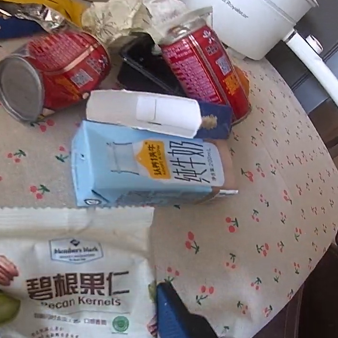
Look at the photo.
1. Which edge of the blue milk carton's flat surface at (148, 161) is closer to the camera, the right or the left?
The left edge.
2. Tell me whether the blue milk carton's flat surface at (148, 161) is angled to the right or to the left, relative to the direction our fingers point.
To the right.
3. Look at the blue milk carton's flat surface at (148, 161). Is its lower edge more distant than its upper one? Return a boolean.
False
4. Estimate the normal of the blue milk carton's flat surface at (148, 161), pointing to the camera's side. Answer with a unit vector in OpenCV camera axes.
[0.52, -0.39, -0.76]
